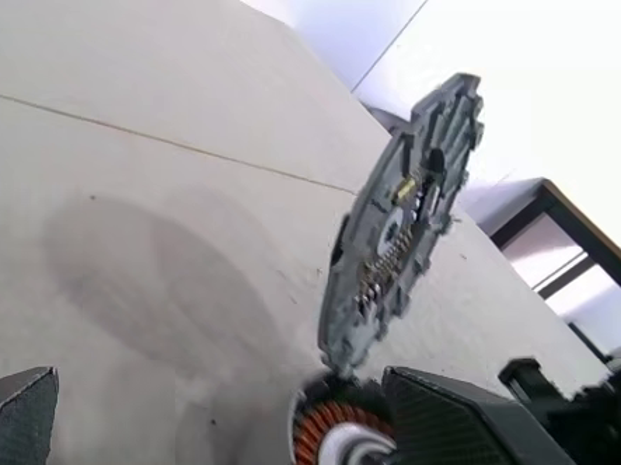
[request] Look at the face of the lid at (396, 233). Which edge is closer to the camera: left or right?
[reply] Left.
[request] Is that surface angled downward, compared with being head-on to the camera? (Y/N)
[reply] Y
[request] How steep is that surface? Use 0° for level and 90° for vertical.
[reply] 65°.
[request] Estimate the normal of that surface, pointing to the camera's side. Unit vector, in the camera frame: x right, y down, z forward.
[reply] (0.78, 0.36, -0.51)
